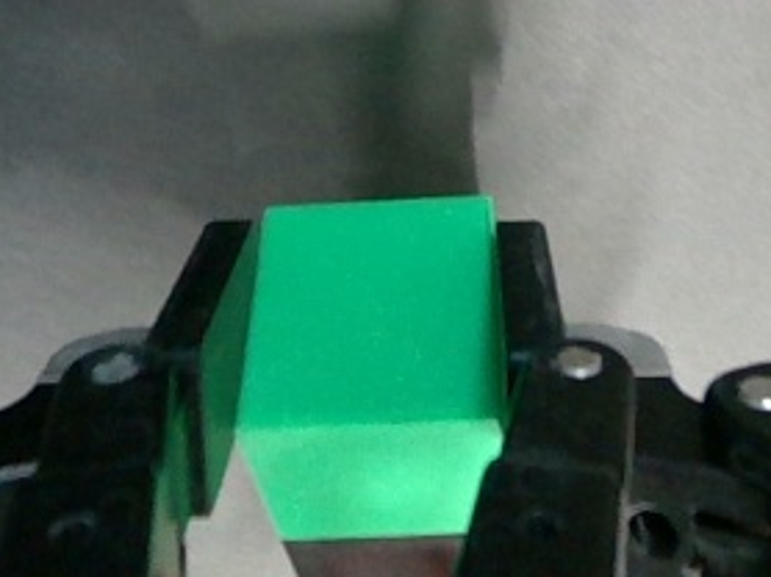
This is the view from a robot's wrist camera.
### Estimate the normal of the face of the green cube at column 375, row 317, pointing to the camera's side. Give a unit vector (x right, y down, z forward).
[-0.07, -0.56, -0.83]

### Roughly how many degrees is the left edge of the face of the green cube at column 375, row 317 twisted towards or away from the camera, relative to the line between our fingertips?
Away by 1°.

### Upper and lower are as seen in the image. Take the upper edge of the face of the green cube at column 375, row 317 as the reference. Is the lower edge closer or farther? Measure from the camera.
Closer.

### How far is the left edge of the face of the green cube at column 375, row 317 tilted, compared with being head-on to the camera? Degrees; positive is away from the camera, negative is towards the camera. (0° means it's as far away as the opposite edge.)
5

